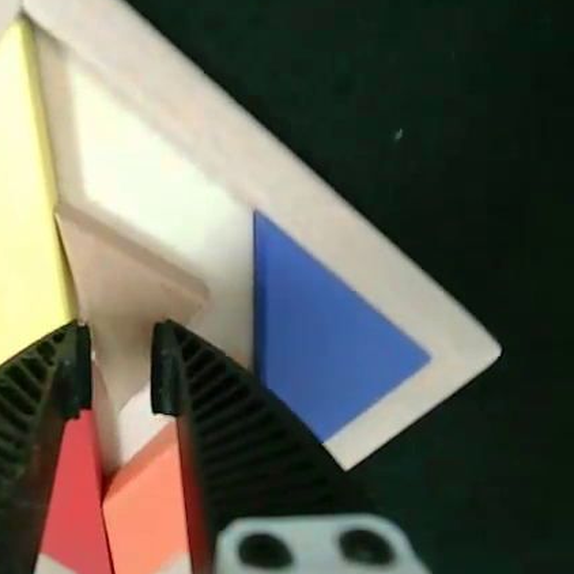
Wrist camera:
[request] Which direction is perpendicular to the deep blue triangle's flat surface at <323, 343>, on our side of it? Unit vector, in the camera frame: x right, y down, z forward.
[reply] (0.18, 0.49, -0.85)
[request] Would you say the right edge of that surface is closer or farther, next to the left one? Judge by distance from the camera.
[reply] farther
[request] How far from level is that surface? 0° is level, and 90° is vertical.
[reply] 2 deg
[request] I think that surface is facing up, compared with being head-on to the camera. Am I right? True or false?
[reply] false
